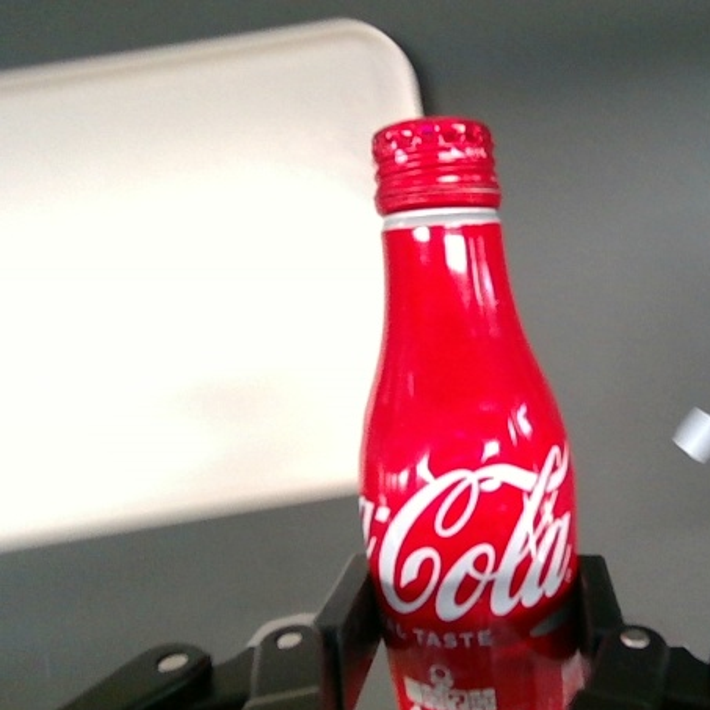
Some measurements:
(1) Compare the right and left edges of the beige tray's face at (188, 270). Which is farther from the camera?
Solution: The left edge
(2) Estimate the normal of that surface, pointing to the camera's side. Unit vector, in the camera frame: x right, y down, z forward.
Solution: (-0.20, 0.20, -0.96)
